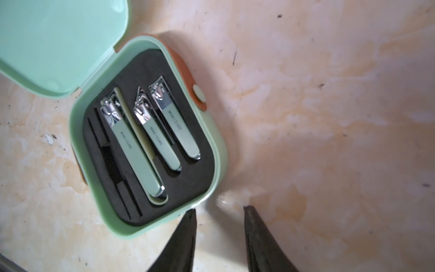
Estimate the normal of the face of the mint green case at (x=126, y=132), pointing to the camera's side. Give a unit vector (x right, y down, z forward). [-0.26, 0.07, -0.96]
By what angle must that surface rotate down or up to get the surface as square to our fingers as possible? turn it 23° down
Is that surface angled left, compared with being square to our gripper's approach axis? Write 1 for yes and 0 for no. 1
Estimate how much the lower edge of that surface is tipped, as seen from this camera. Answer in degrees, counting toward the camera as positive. -4
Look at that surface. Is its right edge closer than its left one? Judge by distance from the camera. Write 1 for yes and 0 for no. 1
